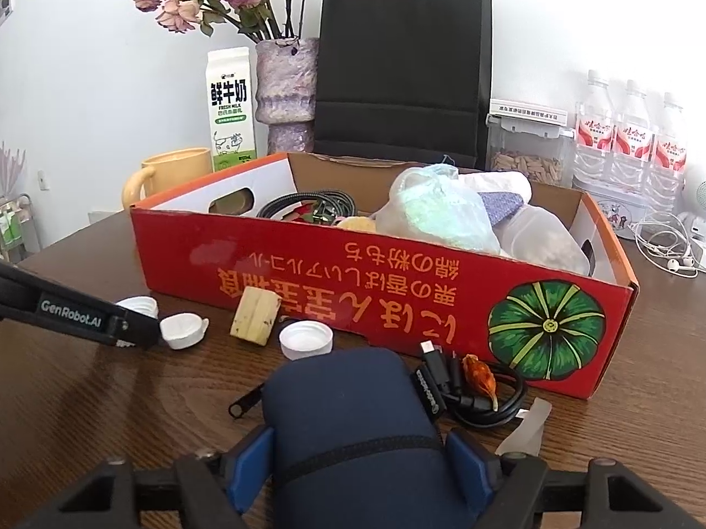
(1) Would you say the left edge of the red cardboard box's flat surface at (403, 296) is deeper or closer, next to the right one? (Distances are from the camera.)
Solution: deeper
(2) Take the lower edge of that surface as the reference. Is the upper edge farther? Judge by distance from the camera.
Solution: no
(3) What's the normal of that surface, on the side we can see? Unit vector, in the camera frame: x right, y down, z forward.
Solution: (-0.40, 0.41, -0.82)
